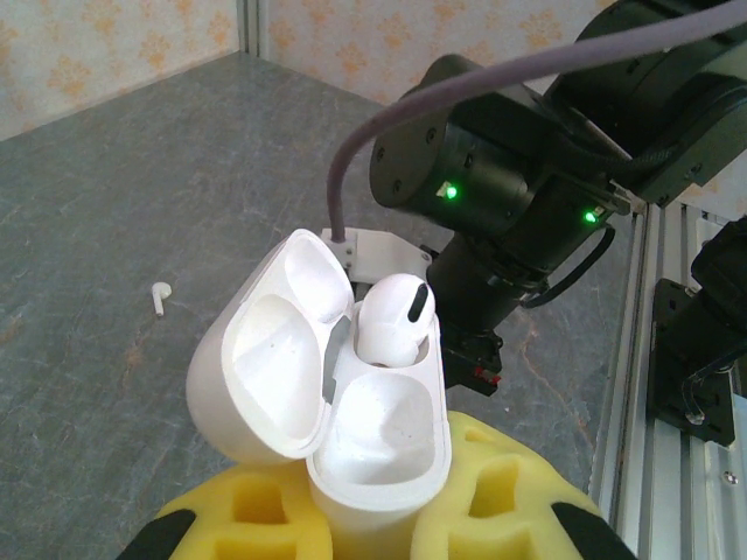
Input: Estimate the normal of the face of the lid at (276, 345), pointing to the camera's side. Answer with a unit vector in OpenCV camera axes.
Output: x=0.74, y=-0.56, z=-0.37
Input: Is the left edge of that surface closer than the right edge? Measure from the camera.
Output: Yes
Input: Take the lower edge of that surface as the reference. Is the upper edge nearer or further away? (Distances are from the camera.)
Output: Further away
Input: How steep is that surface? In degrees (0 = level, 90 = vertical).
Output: 40°
